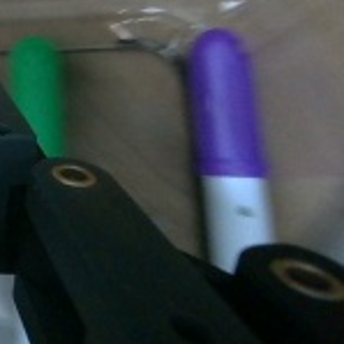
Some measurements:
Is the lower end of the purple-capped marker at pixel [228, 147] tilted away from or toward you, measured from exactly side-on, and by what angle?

6° toward

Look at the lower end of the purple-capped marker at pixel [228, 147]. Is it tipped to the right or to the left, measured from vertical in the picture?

Right

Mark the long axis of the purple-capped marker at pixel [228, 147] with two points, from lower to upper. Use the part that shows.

[246, 273] and [211, 30]

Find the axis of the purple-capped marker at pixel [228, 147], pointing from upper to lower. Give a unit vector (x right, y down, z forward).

x=0.05, y=1.00, z=-0.06

